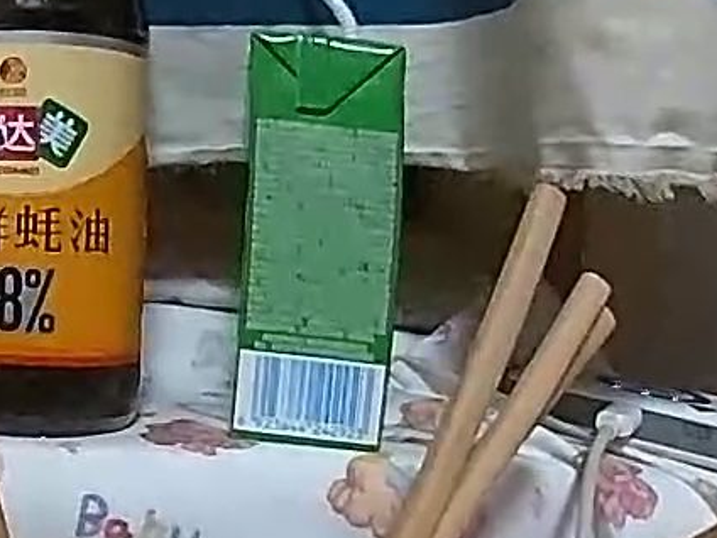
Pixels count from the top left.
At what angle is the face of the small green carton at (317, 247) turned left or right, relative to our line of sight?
Right by 5 degrees.
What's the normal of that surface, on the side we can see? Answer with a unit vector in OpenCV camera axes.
x=0.13, y=0.03, z=-0.99
